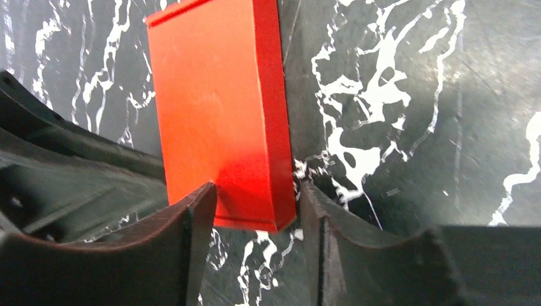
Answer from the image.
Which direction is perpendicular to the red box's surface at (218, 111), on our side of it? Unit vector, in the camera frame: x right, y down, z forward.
(-0.51, 0.13, -0.85)

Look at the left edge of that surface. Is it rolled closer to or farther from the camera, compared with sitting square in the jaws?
farther from the camera

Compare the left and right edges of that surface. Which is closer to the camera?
the right edge

